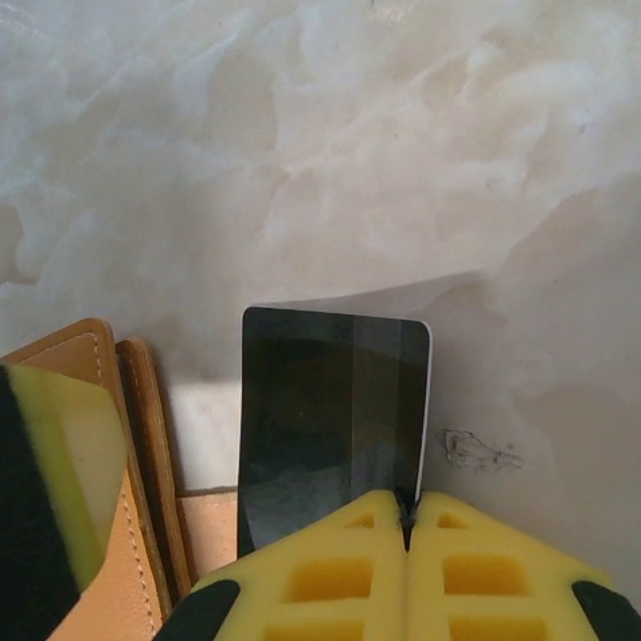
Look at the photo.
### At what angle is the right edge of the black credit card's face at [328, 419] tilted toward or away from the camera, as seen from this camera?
36° toward

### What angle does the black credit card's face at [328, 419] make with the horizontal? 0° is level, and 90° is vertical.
3°

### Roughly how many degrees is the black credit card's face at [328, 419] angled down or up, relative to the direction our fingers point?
25° up

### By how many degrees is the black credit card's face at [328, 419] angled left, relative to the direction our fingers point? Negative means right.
30

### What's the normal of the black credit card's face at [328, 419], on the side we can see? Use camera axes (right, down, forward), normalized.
x=-0.60, y=0.02, z=-0.80

